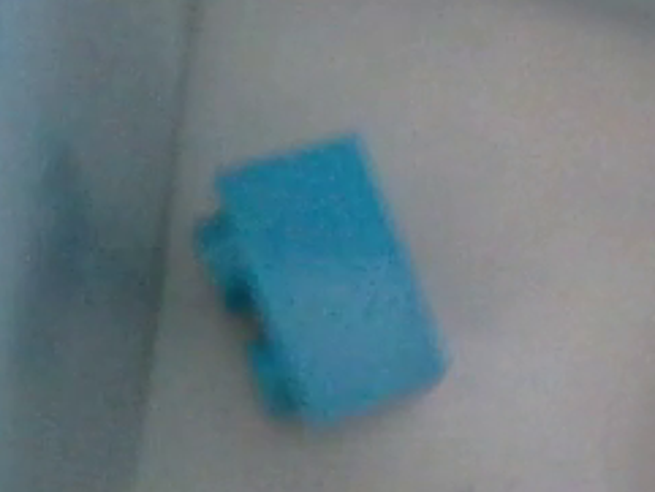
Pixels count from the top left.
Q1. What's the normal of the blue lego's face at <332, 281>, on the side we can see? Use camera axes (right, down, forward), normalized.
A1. x=-0.07, y=-0.28, z=-0.96

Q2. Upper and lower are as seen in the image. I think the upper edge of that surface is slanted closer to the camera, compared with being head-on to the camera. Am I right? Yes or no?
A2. No.

